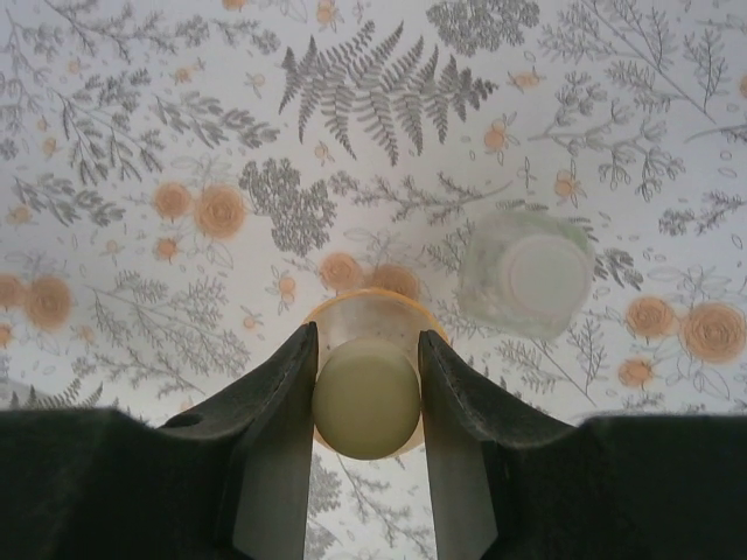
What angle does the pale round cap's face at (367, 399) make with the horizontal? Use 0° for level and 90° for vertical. 14 deg
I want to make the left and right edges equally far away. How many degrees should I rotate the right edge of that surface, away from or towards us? turn it away from us by 2 deg
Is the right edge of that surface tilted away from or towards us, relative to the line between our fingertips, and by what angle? towards by 1 deg
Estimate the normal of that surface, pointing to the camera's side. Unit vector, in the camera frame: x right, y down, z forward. (-0.03, -0.16, -0.99)
